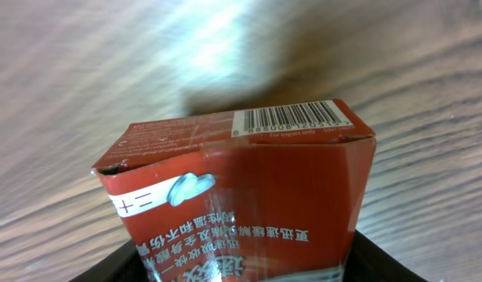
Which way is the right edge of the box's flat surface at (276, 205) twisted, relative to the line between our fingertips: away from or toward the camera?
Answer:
Toward.
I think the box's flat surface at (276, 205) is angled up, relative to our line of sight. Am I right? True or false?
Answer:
False.
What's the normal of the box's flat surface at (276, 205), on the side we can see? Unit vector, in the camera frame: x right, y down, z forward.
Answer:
[-0.17, 0.39, -0.90]
